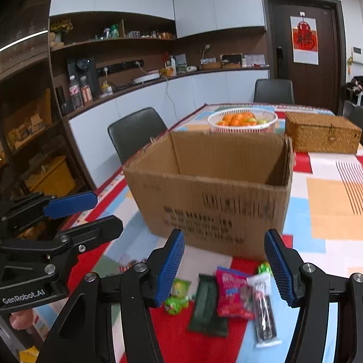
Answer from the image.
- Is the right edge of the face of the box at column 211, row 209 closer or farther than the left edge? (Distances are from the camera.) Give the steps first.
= Normal (right, down, forward): [-0.49, 0.59, -0.65]
Result: Closer
